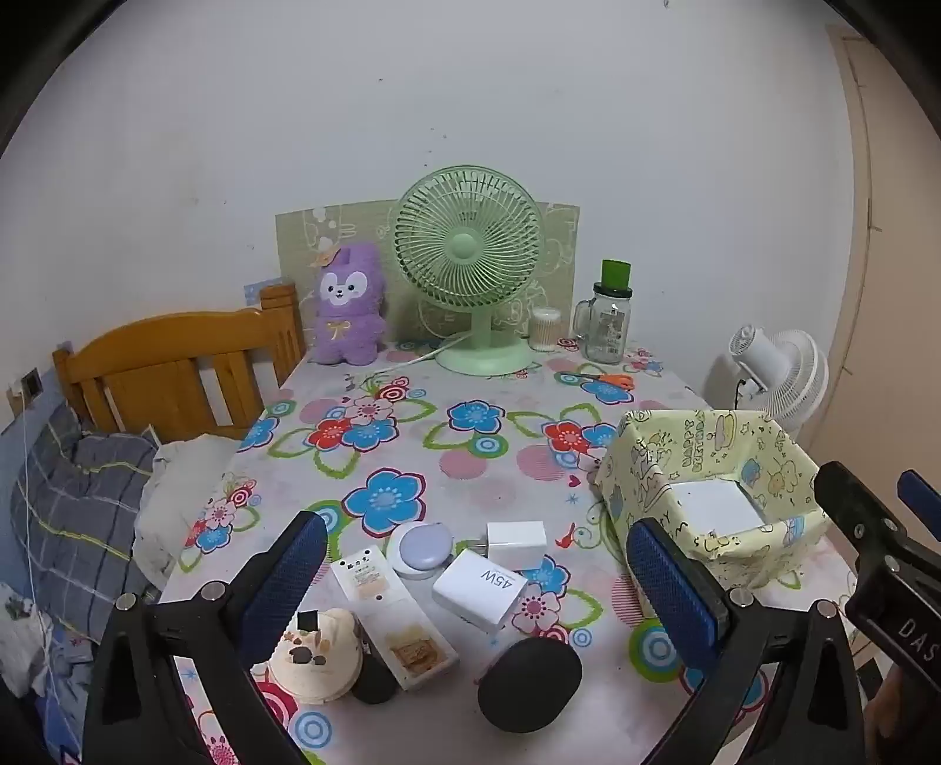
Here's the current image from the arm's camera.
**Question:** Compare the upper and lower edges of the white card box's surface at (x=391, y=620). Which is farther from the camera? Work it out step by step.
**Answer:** Normal (right, down, forward): [-0.01, -0.89, -0.46]
Result: upper

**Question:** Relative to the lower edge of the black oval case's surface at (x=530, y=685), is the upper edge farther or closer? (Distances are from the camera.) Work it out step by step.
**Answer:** Normal (right, down, forward): [-0.04, -0.90, -0.43]
Result: farther

